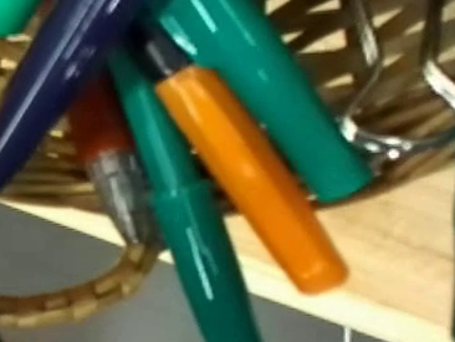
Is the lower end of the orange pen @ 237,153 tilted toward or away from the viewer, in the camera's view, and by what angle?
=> 4° away
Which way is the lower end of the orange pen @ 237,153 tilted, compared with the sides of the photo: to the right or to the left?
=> right
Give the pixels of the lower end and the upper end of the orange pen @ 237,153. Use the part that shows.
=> 334,287 and 146,29
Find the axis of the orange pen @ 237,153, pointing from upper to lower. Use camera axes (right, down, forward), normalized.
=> (0.54, 0.84, 0.07)
